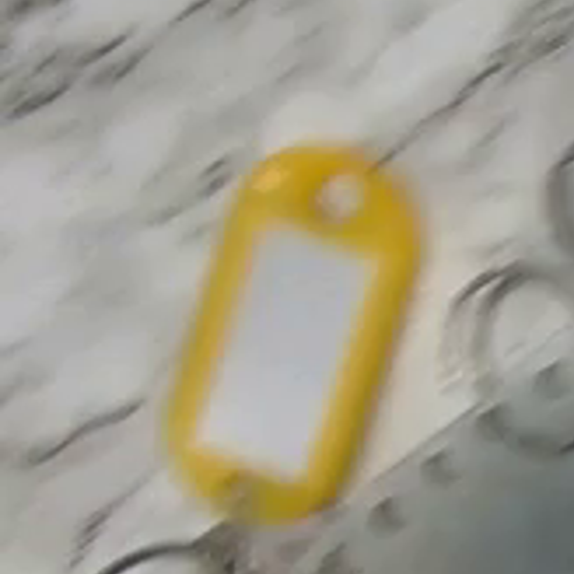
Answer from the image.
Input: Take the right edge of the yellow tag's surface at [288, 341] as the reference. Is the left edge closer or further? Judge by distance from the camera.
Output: further
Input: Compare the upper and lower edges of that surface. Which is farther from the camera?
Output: the lower edge
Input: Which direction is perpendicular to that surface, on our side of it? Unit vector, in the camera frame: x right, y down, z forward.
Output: (-0.49, 0.11, -0.86)
